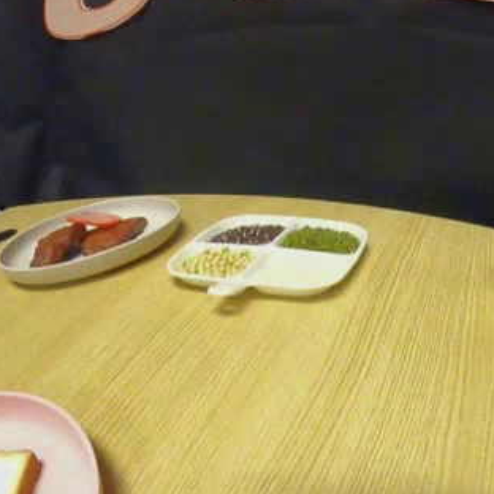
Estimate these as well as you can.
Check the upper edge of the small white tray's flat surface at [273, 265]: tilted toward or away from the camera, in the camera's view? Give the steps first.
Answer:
Normal (right, down, forward): [-0.11, -0.91, -0.40]
Result: away
